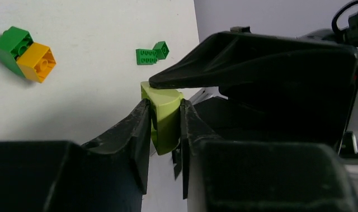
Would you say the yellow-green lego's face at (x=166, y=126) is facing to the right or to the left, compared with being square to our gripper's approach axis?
to the right
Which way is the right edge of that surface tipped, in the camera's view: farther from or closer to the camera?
farther from the camera
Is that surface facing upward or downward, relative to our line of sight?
downward
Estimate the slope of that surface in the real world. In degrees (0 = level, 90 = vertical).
39 degrees
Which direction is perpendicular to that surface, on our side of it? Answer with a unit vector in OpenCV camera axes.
[0.47, 0.34, -0.81]
